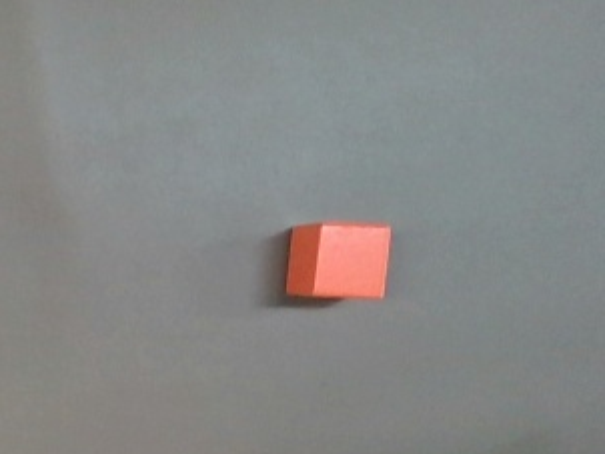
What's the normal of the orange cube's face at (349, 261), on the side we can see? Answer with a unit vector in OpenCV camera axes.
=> [0.38, -0.06, -0.92]
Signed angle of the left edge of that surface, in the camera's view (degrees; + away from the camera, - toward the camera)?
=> -25
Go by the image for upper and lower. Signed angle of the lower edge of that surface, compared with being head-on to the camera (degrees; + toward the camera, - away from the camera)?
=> 1
